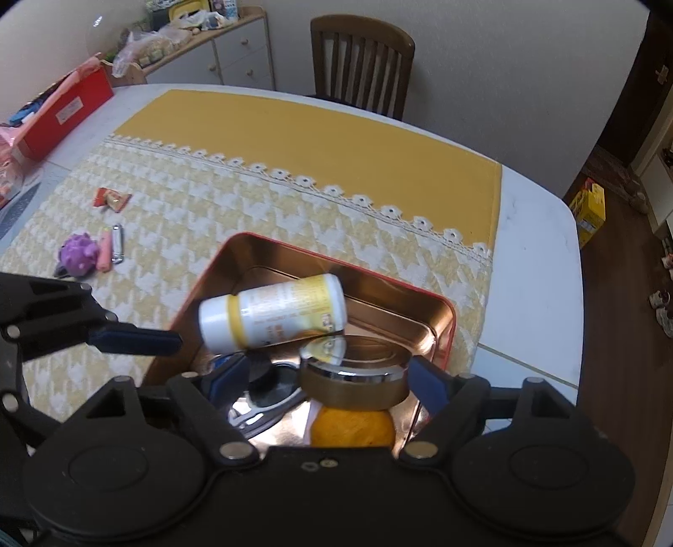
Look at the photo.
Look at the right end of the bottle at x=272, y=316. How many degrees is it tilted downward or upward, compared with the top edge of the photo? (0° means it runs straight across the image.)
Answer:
up by 12 deg
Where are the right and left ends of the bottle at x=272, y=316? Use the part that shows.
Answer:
x=345, y=300 and x=199, y=331
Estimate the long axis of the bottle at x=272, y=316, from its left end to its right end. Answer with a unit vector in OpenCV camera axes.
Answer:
x=0.97, y=-0.20, z=0.13
